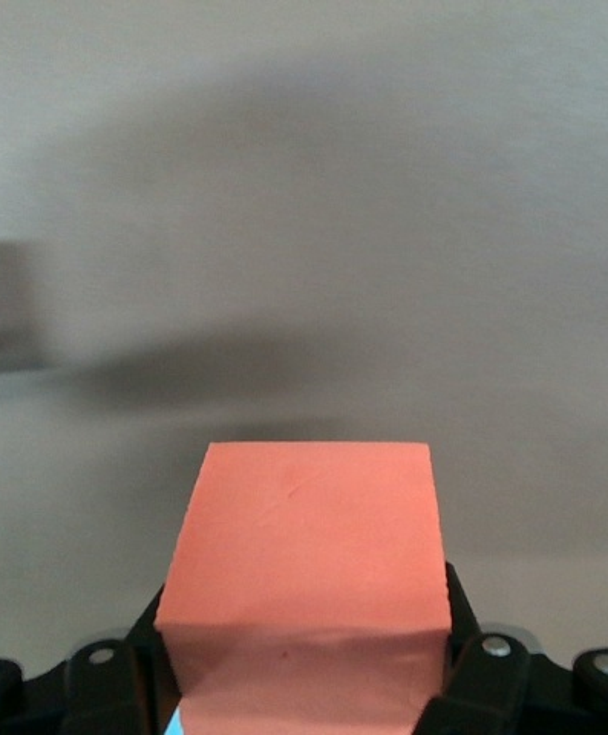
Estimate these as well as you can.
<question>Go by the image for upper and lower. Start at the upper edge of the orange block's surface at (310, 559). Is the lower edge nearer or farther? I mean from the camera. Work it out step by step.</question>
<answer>Normal (right, down, forward): [-0.05, -0.84, -0.54]
Result: nearer</answer>
